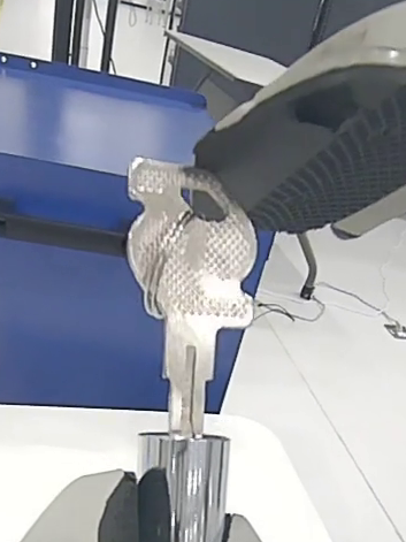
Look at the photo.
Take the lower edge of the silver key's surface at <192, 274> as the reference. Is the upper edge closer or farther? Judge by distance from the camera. farther
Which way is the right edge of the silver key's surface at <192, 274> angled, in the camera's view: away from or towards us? away
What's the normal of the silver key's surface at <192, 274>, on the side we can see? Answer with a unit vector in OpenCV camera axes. (0.16, -0.25, -0.95)
